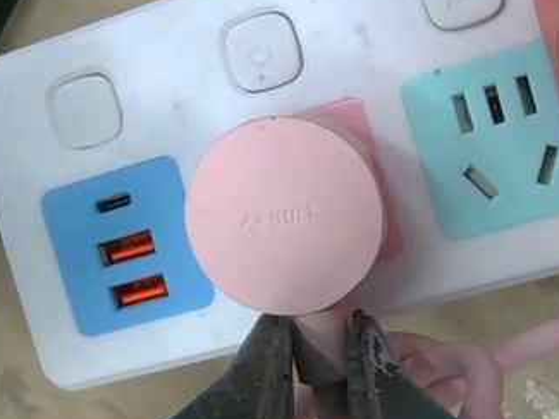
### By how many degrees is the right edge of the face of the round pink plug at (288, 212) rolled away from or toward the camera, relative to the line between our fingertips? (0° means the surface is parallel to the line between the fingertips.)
Toward the camera by 8°

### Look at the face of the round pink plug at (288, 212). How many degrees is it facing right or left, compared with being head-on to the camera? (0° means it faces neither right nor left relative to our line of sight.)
Left by 11°

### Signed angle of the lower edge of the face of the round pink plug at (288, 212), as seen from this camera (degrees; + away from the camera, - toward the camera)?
8

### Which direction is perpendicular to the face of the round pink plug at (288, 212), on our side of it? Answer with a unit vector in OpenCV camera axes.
[-0.20, 0.14, -0.97]

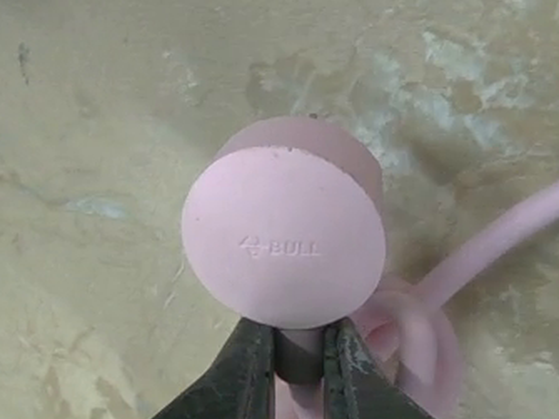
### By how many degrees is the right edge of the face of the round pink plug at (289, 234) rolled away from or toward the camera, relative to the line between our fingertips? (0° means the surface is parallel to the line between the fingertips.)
Toward the camera by 16°

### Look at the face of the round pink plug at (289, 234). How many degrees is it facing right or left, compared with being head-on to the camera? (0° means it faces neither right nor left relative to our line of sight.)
Left by 18°

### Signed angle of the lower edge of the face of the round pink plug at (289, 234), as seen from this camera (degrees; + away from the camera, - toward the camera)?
16

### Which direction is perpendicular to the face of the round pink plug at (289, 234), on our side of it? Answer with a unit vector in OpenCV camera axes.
[-0.31, 0.23, -0.92]

